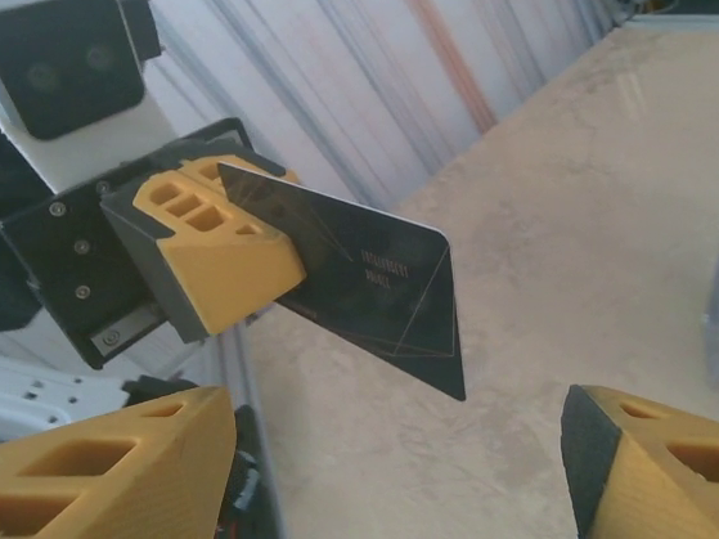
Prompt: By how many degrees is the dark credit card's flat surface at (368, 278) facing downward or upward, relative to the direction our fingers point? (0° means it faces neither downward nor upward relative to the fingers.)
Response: 9 degrees down.

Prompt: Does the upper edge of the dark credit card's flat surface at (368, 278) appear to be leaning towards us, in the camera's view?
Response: Yes.

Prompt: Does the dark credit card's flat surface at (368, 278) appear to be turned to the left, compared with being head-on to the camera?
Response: Yes.

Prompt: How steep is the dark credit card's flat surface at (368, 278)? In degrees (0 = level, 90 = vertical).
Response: 71 degrees.

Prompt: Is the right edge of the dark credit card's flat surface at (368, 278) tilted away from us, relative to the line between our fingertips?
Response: No.

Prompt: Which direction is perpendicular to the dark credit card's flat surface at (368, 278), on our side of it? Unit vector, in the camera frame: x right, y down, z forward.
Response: [-0.68, 0.51, -0.54]

